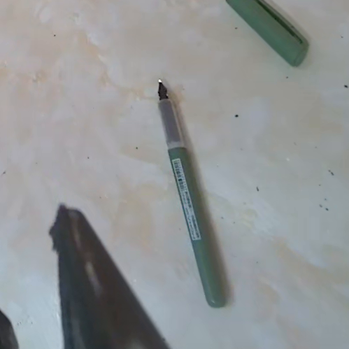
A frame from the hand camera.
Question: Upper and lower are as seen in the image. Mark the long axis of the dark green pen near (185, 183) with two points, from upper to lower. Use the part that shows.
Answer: (158, 80) and (218, 307)

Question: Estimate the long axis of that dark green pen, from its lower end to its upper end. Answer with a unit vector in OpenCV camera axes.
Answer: [-0.18, -0.95, 0.25]

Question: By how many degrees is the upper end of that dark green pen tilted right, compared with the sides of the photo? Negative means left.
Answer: -15

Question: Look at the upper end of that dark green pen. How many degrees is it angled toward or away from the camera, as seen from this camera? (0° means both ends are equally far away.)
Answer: 14° away.

